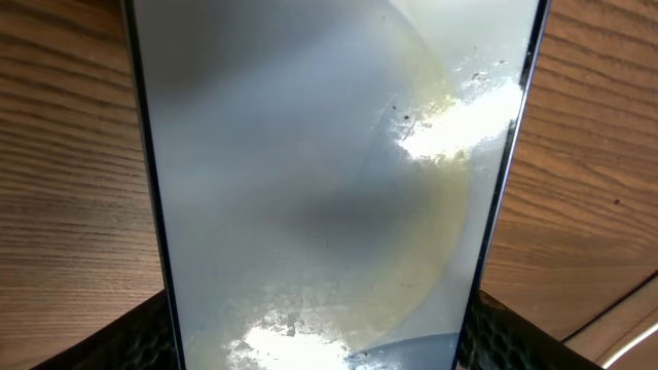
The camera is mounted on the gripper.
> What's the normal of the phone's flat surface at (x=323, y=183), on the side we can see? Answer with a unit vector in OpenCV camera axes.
[0.10, 0.34, -0.94]
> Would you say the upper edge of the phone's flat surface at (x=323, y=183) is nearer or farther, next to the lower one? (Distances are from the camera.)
nearer
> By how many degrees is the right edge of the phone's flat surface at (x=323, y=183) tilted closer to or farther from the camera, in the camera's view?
5 deg farther from the camera
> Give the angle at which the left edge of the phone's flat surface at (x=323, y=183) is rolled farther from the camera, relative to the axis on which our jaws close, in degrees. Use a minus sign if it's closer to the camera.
-6
